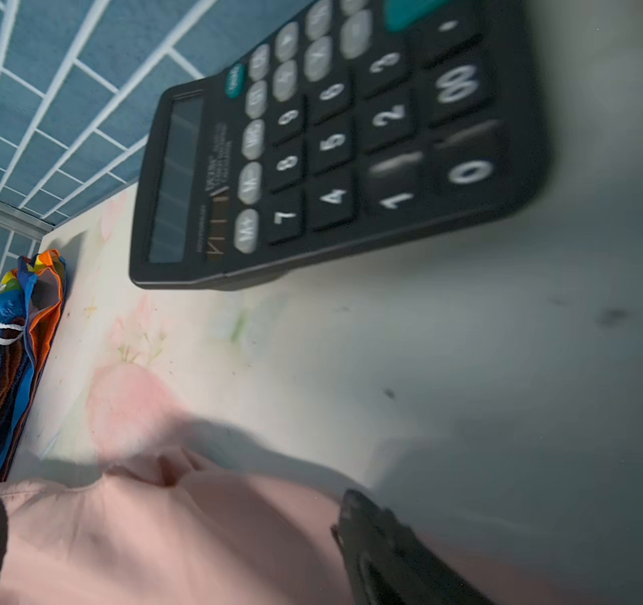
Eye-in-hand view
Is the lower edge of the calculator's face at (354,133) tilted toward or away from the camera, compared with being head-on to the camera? toward
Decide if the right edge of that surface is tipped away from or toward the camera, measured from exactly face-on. toward
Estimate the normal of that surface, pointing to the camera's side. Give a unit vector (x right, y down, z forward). [-0.45, -0.27, -0.85]
